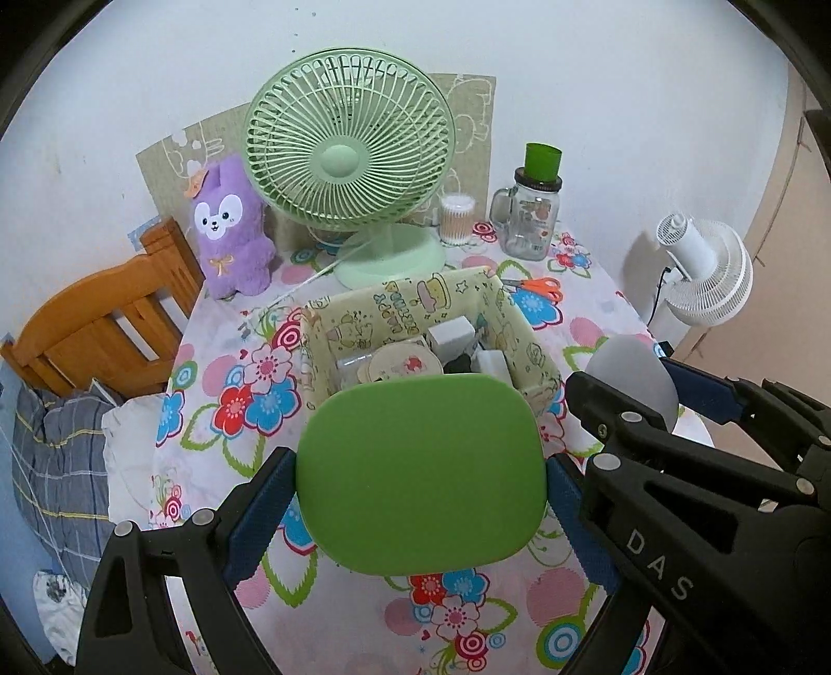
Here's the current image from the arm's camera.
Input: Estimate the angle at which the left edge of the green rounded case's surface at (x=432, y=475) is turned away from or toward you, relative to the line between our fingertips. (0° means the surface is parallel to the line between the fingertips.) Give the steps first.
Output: Normal (right, down, forward): x=0.00, y=-0.39, z=-0.92
Line between the fingertips: x=1.00, y=0.01, z=0.00
Result: 0 deg.
